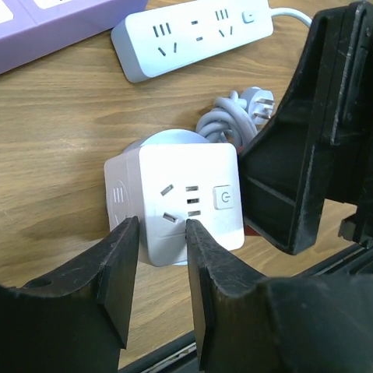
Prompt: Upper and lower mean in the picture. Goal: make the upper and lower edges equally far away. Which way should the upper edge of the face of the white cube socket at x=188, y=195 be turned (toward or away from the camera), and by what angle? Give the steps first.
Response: Normal (right, down, forward): x=0.50, y=-0.04, z=-0.86
Result: turn it 1° toward the camera

